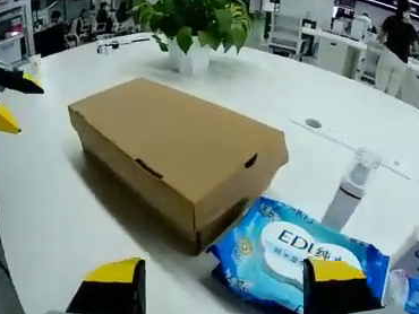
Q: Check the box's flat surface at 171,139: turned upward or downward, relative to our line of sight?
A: Up
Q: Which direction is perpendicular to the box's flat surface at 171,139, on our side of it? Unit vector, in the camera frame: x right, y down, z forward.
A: [0.02, -0.79, -0.61]
